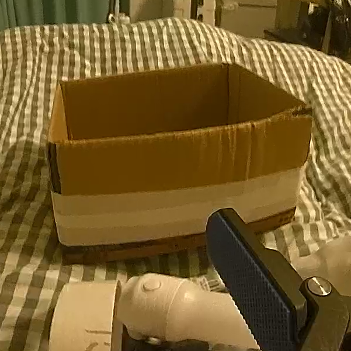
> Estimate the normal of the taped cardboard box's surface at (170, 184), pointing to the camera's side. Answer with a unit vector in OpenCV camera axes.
[0.25, 0.47, -0.85]
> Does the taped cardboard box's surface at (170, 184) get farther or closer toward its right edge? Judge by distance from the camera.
Farther.
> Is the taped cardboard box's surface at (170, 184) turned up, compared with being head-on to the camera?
No.
